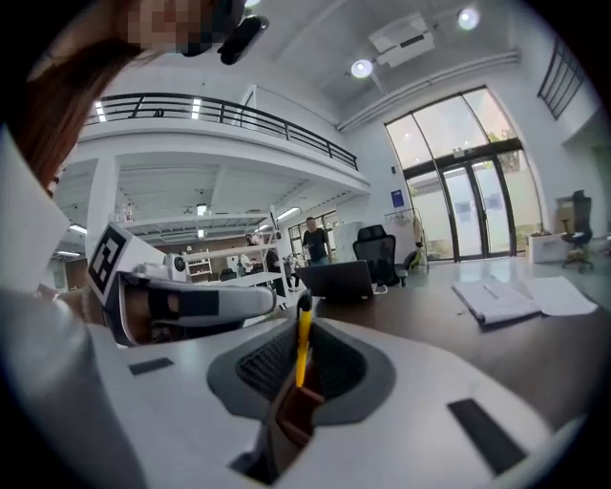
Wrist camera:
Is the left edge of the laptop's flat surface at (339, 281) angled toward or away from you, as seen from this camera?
away from me
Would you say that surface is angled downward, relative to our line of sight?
yes
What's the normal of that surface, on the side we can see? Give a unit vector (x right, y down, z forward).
[-0.28, 0.63, -0.72]
